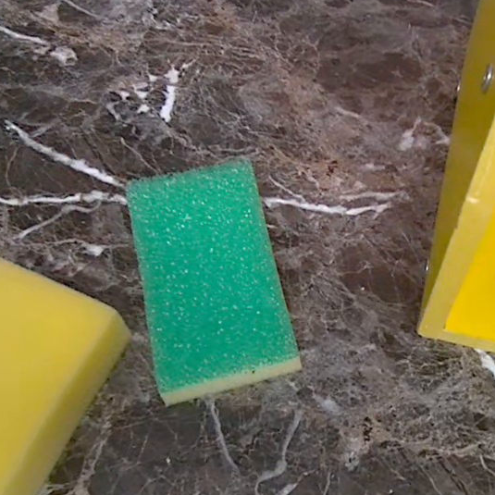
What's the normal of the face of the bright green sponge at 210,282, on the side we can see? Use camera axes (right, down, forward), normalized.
[-0.07, -0.51, -0.86]
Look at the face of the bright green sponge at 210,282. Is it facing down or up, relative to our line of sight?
Up
